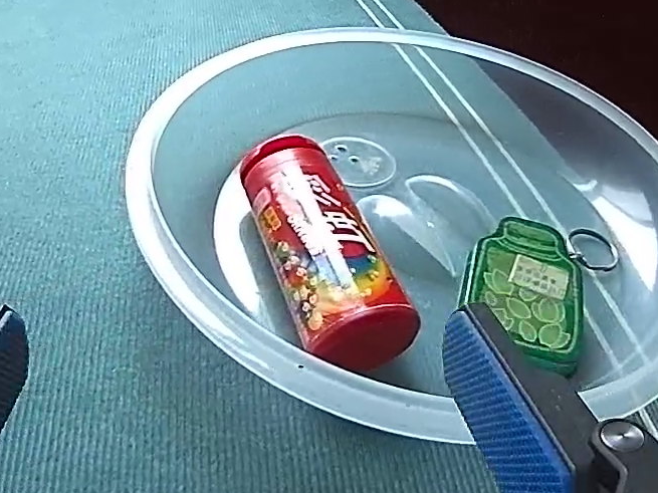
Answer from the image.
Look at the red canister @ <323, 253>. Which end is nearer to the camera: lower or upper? lower
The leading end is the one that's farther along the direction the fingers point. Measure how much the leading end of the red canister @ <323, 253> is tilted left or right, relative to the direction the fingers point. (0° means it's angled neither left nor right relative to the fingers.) 14 deg left
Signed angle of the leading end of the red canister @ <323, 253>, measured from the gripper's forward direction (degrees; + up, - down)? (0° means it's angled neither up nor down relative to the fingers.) 22
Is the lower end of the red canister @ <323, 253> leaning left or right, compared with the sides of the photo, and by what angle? 24 deg right
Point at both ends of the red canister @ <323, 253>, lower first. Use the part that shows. <374, 368> and <271, 138>
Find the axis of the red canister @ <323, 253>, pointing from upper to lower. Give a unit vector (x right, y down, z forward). (0.33, 0.70, -0.63)
